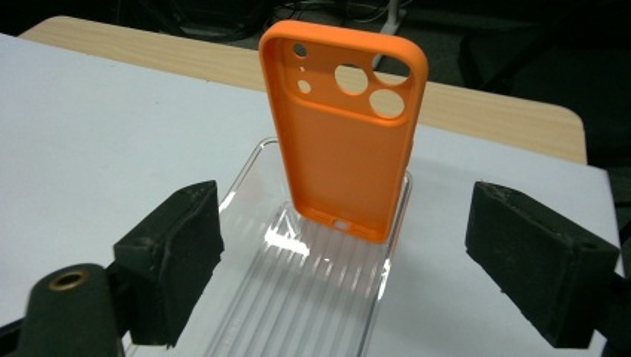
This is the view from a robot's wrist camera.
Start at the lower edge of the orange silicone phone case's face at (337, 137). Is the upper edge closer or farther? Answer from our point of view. Closer
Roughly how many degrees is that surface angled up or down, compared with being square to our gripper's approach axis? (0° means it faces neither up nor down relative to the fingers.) 34 degrees down
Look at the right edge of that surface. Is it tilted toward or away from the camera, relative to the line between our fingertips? Toward the camera
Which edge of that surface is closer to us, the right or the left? The right edge
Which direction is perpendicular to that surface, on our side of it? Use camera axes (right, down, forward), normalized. x=-0.40, y=0.72, z=-0.57
